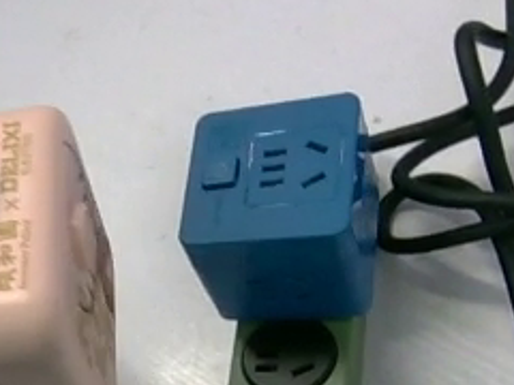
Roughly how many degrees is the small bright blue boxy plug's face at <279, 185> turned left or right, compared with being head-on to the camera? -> left by 15°
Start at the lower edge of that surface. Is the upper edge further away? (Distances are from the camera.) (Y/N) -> Y
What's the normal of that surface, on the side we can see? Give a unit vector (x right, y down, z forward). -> [-0.23, -0.57, -0.79]
